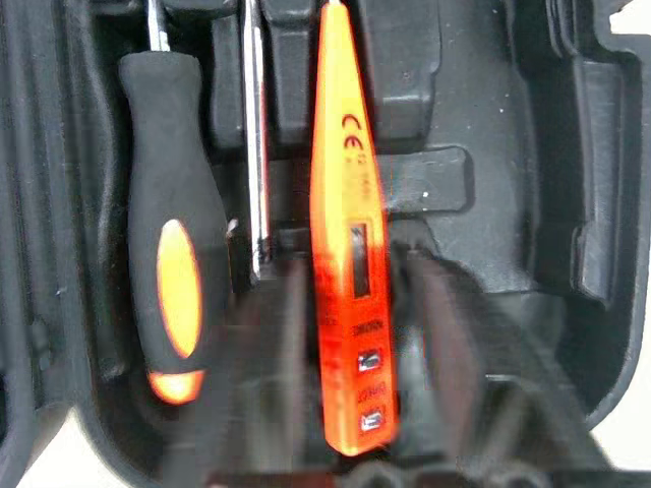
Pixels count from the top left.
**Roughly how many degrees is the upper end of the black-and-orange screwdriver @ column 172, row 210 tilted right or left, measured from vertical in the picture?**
4 degrees left

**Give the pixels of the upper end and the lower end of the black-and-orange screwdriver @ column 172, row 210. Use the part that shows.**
column 157, row 0 and column 187, row 402

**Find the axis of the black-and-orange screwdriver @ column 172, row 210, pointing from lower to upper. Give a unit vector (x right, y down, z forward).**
x=-0.07, y=-1.00, z=0.00

